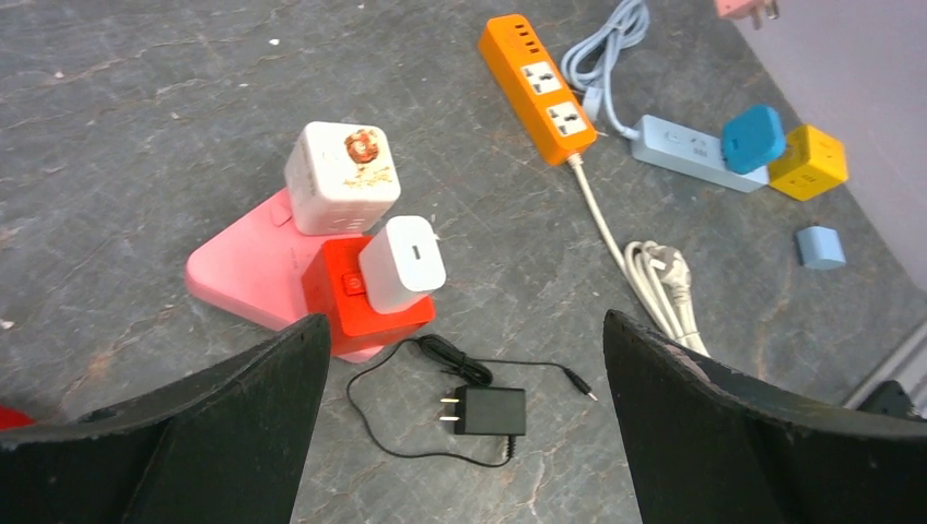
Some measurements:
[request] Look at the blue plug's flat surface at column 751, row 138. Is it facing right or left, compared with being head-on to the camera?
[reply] Left.
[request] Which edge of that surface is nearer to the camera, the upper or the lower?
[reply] Lower.
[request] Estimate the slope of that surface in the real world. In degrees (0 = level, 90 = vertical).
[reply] 85 degrees.
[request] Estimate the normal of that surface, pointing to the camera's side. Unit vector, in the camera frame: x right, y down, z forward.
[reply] [-0.91, -0.21, -0.35]
